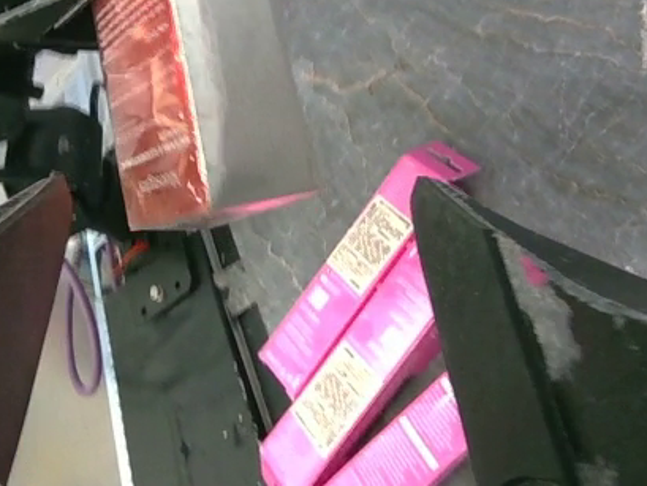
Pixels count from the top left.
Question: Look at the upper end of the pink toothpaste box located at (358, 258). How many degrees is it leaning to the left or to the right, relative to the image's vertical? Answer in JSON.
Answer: {"direction": "right", "degrees": 33}

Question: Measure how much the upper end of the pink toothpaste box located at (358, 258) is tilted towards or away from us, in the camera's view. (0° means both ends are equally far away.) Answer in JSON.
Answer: {"direction": "towards", "degrees": 6}

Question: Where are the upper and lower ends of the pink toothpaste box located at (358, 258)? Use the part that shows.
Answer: (436, 138) and (276, 384)

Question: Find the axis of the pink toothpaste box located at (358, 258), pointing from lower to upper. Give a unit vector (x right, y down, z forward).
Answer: [0.55, -0.83, -0.11]

